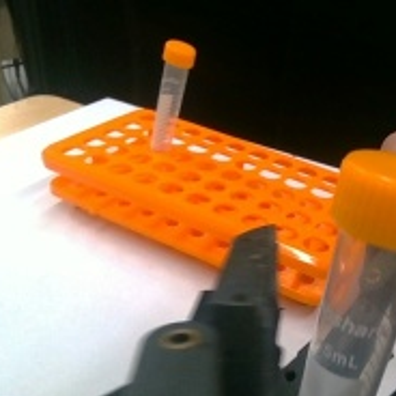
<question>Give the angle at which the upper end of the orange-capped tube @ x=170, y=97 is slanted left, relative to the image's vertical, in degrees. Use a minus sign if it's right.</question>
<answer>-13</answer>
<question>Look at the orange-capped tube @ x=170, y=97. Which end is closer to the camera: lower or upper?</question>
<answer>The upper end</answer>
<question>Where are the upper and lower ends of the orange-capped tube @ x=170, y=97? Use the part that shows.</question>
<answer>x=183, y=42 and x=158, y=150</answer>
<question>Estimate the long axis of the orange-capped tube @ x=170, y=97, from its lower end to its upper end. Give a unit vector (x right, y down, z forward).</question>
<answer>x=0.25, y=-0.78, z=-0.57</answer>
